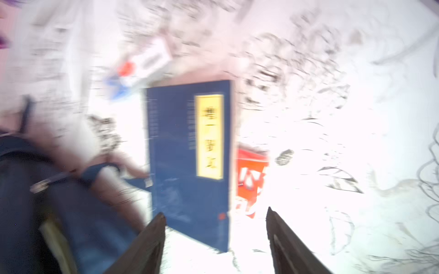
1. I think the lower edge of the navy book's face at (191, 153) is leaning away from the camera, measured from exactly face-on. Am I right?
Yes.
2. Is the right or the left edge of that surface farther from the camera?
Left.
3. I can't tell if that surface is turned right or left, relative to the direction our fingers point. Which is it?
Left.
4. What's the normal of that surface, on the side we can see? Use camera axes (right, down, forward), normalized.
(-0.37, 0.12, -0.92)
